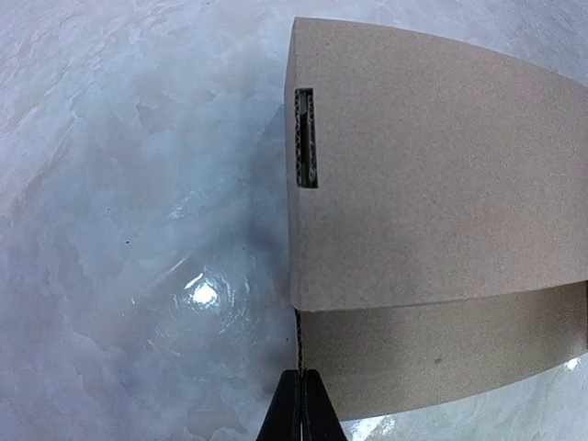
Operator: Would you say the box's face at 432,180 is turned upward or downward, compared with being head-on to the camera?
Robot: up
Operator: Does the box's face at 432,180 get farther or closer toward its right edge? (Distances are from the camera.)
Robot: farther
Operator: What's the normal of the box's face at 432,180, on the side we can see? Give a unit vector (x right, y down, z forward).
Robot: x=0.08, y=-0.23, z=-0.97
